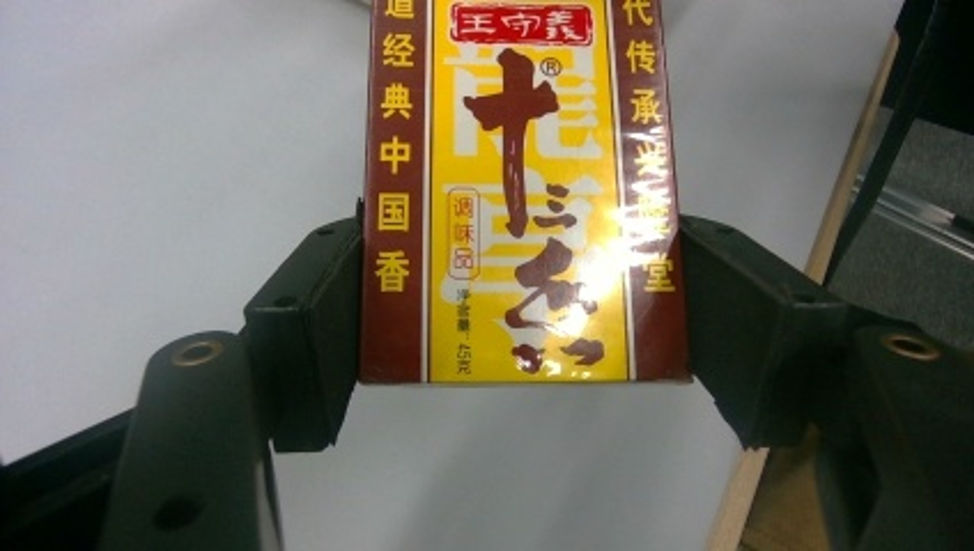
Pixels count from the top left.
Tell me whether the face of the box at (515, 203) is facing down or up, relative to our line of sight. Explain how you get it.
Normal (right, down, forward): (0.05, -0.17, -0.98)
Result: up
